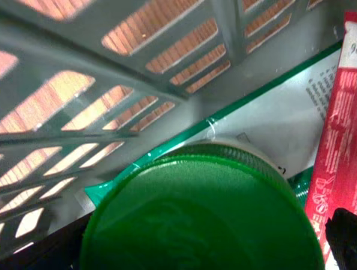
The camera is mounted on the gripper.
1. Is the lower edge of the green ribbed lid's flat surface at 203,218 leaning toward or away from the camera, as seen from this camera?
Away.
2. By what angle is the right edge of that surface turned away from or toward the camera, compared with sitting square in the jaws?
Toward by 4°.
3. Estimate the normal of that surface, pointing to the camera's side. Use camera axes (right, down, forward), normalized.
x=-0.22, y=0.12, z=-0.97
